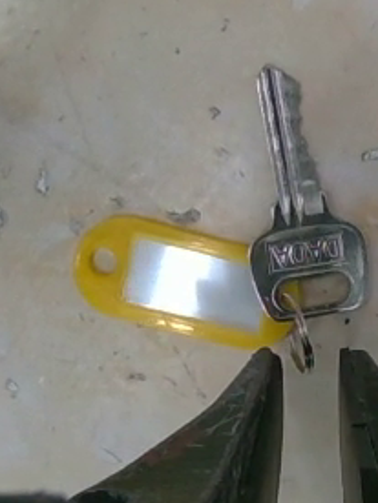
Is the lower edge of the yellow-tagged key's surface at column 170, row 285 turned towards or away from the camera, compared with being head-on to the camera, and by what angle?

11° away from the camera

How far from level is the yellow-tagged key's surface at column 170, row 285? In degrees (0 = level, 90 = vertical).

0°

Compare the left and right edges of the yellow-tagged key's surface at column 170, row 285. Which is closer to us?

the right edge

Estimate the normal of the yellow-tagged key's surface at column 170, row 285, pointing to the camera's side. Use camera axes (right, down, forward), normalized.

(-0.19, 0.14, -0.97)

